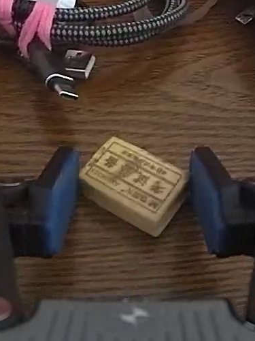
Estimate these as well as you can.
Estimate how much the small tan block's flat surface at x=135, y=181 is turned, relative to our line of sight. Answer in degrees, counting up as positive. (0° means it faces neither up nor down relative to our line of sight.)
33
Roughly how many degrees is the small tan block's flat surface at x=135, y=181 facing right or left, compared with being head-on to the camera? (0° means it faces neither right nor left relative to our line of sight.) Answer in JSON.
{"direction": "none", "degrees": 0}
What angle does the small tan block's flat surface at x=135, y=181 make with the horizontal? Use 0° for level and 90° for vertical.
4 deg
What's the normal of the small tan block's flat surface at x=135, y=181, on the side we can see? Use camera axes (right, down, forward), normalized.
(-0.01, -0.56, -0.83)
